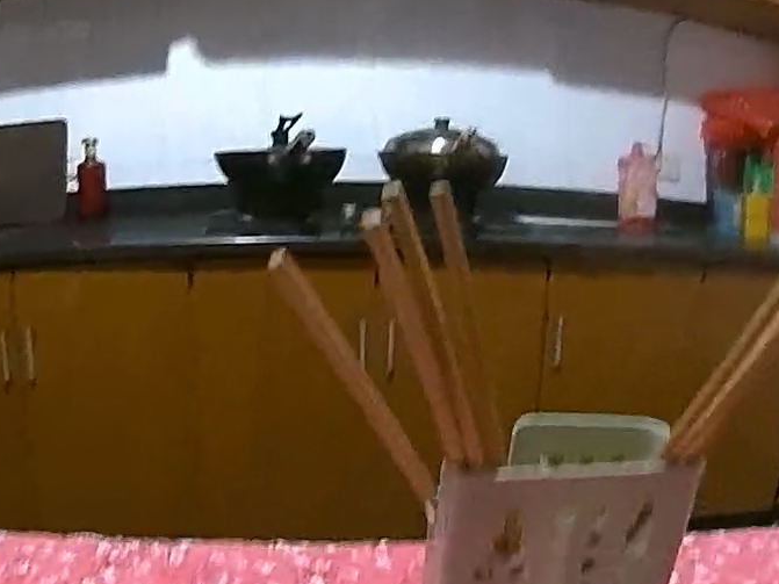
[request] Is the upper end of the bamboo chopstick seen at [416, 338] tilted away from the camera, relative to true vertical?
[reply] No
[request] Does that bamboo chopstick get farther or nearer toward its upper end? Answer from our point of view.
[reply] Nearer
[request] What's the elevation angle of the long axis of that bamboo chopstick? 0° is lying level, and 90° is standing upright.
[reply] 62°
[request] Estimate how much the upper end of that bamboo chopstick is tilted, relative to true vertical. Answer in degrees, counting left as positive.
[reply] 21
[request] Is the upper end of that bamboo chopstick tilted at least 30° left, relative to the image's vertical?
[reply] No
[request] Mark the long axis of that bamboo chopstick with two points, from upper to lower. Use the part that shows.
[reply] [367, 211] and [461, 467]
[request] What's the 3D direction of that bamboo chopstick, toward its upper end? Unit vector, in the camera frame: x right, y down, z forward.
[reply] (-0.32, -0.84, -0.44)
